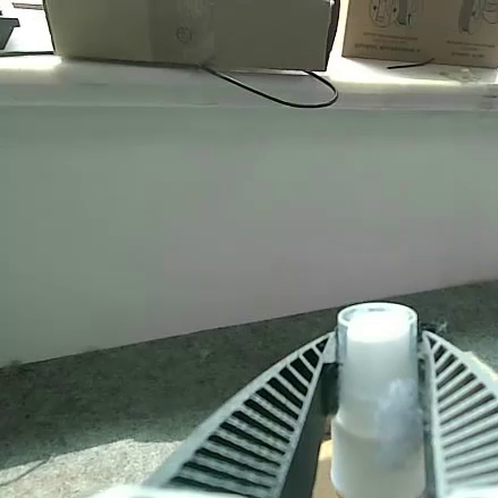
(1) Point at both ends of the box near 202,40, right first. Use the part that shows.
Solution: 336,47 and 49,33
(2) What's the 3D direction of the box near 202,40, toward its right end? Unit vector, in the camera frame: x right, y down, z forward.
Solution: (1.00, -0.05, 0.02)
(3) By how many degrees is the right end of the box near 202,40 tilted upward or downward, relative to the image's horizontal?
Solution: down by 3 degrees
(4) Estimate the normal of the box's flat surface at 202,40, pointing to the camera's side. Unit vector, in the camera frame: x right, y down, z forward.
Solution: (0.05, 0.63, -0.78)
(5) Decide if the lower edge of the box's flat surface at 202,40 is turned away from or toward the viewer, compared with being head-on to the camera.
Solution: away
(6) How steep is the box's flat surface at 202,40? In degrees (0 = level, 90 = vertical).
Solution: 82 degrees
